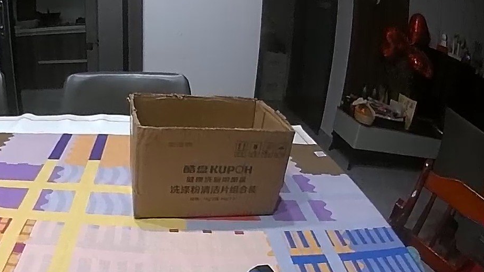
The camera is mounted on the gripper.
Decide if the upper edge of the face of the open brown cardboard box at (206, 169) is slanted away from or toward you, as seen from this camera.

Toward

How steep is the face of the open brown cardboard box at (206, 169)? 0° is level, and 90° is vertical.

88 degrees

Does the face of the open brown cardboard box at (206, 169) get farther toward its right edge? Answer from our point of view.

Yes

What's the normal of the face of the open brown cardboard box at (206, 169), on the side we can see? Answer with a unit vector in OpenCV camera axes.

[0.32, 0.43, -0.84]

